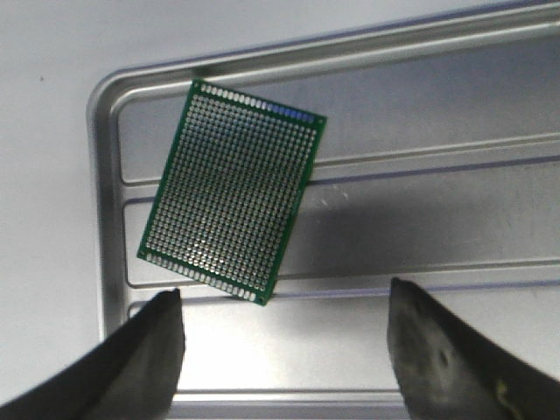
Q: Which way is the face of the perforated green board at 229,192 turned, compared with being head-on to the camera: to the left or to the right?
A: To the left.
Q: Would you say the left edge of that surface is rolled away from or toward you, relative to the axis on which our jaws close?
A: Away from me.
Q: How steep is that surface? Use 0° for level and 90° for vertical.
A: 1 degree.
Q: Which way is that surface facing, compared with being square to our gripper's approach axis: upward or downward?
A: Upward.
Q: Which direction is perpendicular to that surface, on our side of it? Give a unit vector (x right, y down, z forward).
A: [-0.19, -0.01, -0.98]
